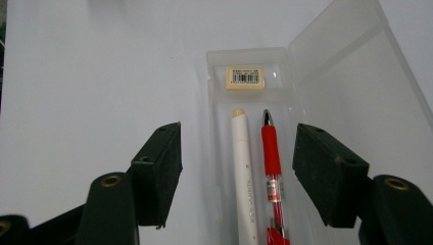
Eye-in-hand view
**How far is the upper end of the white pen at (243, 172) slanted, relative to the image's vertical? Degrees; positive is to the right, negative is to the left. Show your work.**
Ends: upper (237, 108); lower (249, 244)
Result: -5

